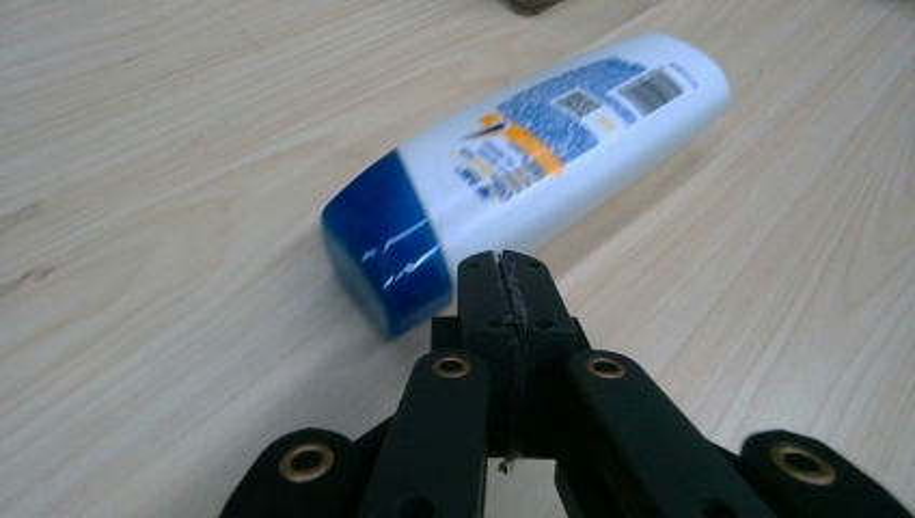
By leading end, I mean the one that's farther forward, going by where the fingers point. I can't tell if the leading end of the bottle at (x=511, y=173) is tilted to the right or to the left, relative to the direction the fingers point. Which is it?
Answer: right
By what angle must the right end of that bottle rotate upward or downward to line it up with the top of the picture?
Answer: turn it 31° down
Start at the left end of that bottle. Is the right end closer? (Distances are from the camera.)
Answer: no
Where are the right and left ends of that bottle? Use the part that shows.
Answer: (x=713, y=53) and (x=339, y=276)
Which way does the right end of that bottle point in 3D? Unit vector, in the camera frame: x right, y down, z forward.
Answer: [0.79, -0.51, 0.35]
